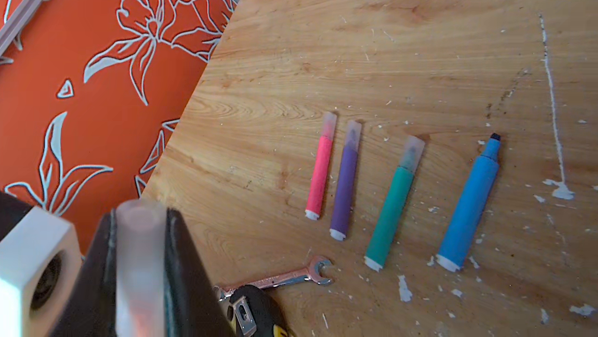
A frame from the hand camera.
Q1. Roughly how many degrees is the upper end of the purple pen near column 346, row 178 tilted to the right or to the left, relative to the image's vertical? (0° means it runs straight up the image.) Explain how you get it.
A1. Ends: upper column 354, row 121; lower column 338, row 240
Result: 8 deg to the right.

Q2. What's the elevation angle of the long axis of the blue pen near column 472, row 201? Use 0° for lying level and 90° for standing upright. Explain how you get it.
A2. Ends: upper column 498, row 134; lower column 445, row 268
Axis, lower to upper (right, down, forward): x=0.48, y=-0.86, z=0.14
Up: x=-0.51, y=-0.42, z=-0.75
Result: 0 deg.

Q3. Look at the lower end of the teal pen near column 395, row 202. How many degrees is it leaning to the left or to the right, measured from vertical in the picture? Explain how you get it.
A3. Ends: lower column 371, row 268; upper column 417, row 137
Result: 19 deg to the left.

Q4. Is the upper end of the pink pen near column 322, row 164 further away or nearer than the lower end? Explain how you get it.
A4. Ends: upper column 331, row 112; lower column 311, row 219
Axis, lower to upper (right, down, forward): x=0.26, y=-0.91, z=0.33
Result: Further away.

